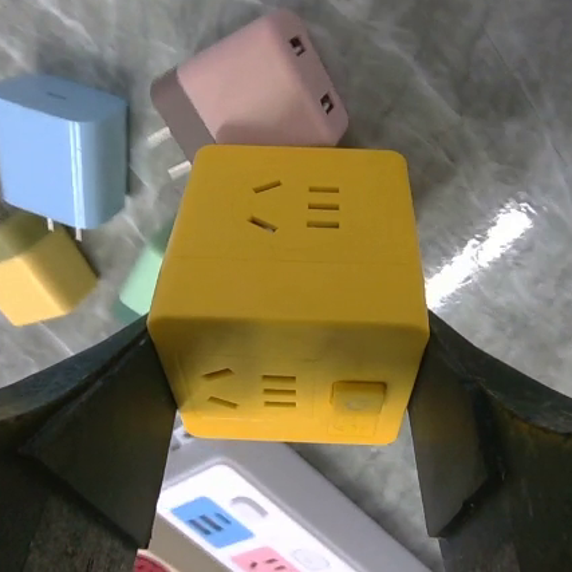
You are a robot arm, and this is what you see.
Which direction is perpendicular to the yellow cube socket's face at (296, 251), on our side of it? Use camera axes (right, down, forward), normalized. (-0.03, -0.61, -0.79)
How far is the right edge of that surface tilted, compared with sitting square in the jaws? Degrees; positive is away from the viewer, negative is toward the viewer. 1
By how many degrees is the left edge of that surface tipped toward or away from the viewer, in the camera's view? Away by 1 degree
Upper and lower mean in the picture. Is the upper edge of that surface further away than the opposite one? Yes
